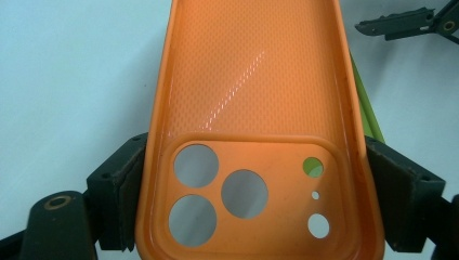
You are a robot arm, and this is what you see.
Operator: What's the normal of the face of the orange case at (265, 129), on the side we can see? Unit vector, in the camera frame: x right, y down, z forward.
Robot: x=-0.01, y=-0.37, z=-0.93
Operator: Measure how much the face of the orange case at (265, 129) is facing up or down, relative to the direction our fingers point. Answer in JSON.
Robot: {"direction": "up", "degrees": 39}
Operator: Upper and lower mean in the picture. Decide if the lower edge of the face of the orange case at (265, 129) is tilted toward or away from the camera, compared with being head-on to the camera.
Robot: Toward.
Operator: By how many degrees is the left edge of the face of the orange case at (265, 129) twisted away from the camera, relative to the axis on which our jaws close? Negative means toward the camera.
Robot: 0
